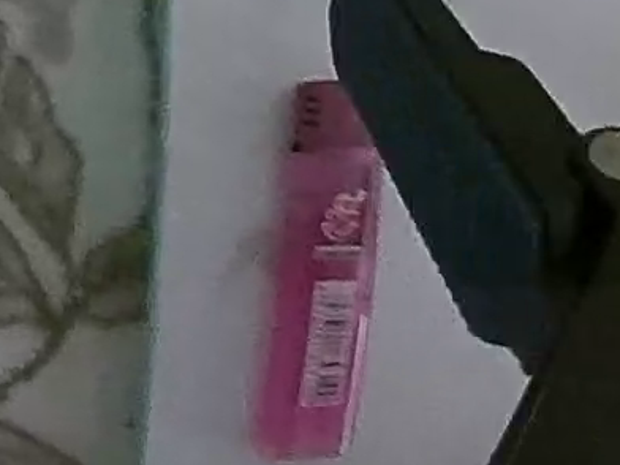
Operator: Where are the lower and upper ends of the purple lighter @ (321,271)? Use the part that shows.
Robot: (299,459) and (331,80)
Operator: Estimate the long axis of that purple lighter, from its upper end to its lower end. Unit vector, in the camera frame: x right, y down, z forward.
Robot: (-0.03, 1.00, 0.04)
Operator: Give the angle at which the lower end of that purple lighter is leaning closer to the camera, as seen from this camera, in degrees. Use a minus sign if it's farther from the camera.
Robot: -5
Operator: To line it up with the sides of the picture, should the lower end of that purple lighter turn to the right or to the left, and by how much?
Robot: Turn it right by 5°.
